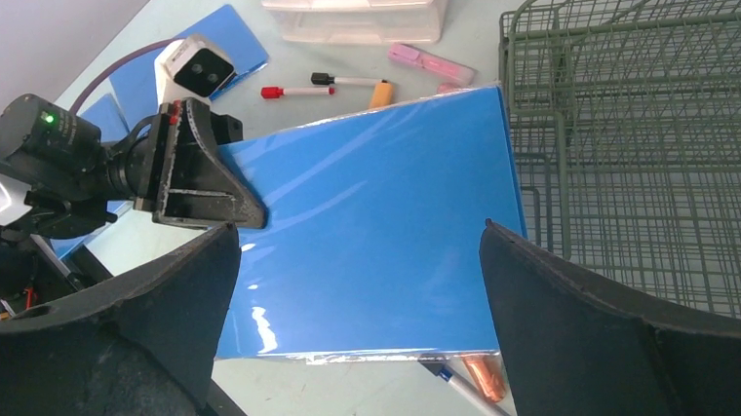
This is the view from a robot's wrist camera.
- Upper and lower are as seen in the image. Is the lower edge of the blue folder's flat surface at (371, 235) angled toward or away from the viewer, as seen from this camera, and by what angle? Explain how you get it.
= Normal (right, down, forward): x=-0.34, y=-0.15, z=-0.93
Result: Toward by 6°.
